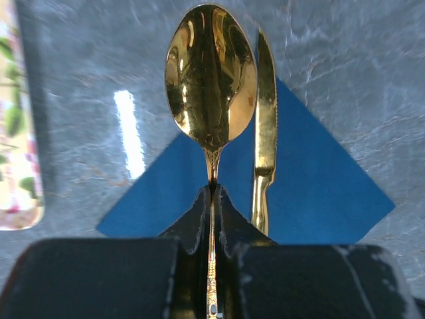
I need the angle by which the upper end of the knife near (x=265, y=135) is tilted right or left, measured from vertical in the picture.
2 deg right
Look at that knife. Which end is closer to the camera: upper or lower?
the upper end
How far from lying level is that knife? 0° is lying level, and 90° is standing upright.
1 deg
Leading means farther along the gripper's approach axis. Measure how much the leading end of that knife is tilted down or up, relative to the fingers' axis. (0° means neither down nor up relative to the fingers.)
59 deg up
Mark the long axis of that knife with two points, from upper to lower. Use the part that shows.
(x=269, y=29) and (x=261, y=234)
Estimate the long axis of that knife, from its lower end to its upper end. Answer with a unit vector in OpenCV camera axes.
x=-0.03, y=-0.95, z=-0.32
